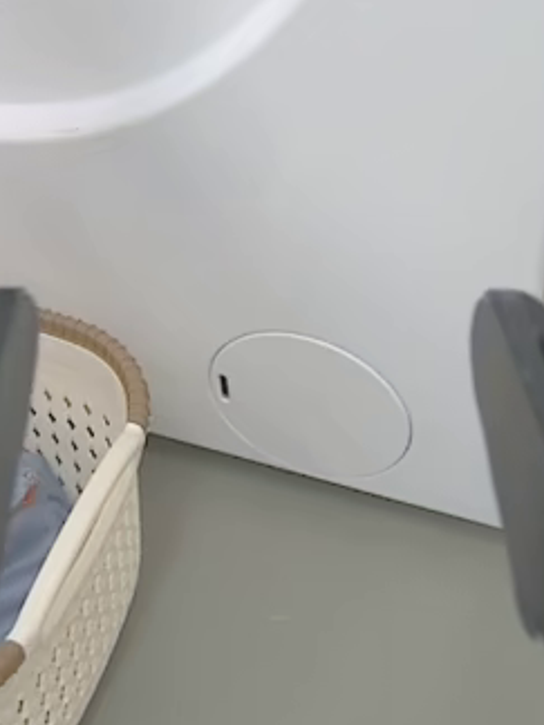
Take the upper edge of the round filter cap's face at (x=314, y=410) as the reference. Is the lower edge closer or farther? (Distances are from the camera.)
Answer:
Farther.
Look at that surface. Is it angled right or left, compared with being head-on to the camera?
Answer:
Left.
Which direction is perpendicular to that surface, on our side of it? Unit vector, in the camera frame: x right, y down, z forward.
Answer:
[-0.35, 0.71, -0.61]
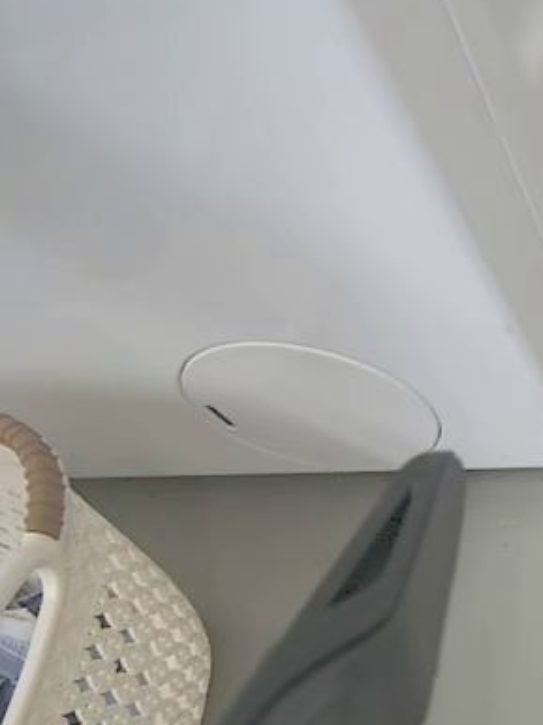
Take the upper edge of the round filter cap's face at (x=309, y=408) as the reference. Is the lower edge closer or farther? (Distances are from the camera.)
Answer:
Farther.
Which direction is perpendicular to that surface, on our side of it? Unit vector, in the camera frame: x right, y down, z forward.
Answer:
[-0.29, 0.84, -0.46]
